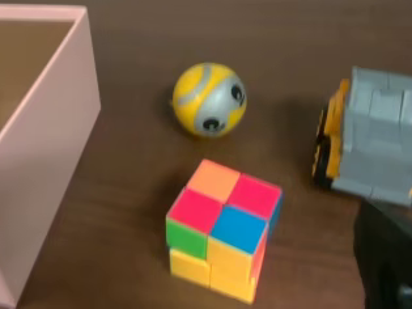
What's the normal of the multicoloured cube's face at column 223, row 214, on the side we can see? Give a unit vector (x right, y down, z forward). [0.05, -0.70, -0.72]
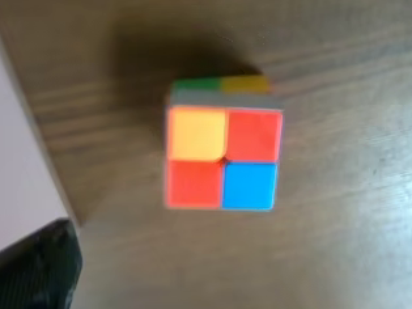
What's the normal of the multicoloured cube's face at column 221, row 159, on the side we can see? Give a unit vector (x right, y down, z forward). [-0.03, 0.43, -0.90]
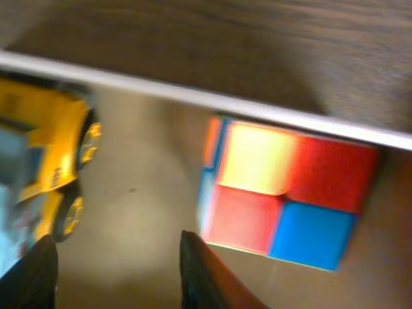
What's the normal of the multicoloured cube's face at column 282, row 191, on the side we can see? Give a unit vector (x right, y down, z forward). [0.10, 0.20, -0.97]
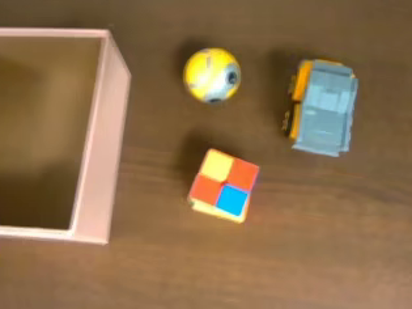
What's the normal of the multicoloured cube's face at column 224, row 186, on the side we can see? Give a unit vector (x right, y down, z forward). [-0.04, -0.25, -0.97]
